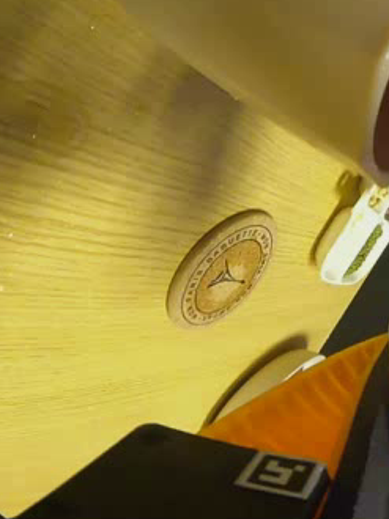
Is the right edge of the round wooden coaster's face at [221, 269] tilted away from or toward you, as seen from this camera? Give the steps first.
Normal (right, down, forward): (0.67, 0.50, -0.55)
Result: Away.
